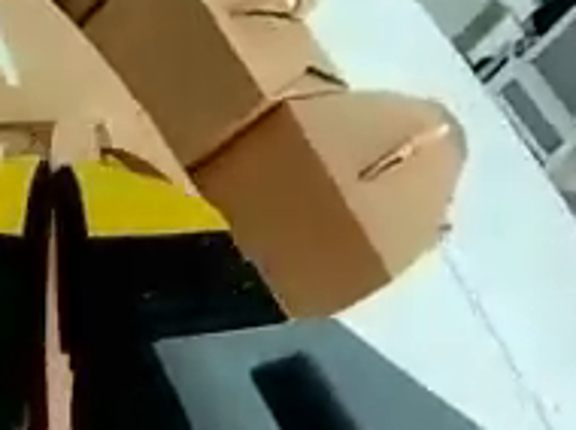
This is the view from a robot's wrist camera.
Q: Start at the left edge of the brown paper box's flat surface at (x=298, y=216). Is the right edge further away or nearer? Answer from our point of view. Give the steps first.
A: Normal (right, down, forward): (-0.47, 0.17, -0.86)
Result: nearer
